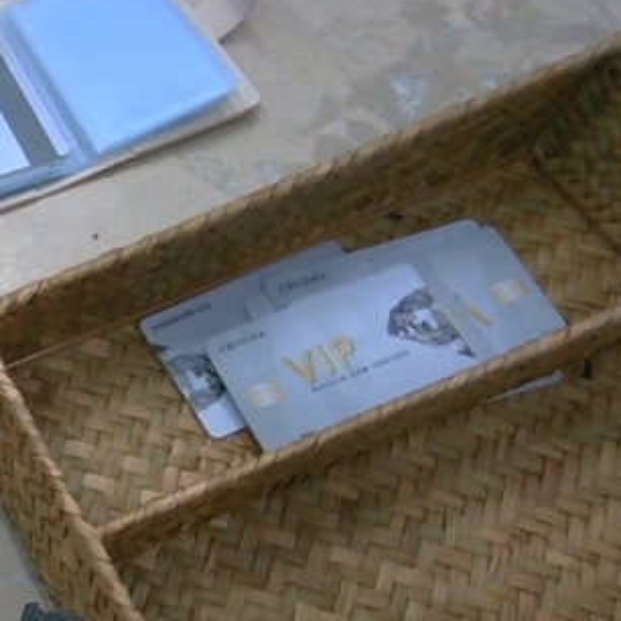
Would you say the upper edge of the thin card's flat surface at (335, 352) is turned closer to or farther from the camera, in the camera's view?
farther
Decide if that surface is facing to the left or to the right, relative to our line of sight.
right
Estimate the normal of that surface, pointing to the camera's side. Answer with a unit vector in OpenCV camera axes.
[0.39, -0.43, -0.81]
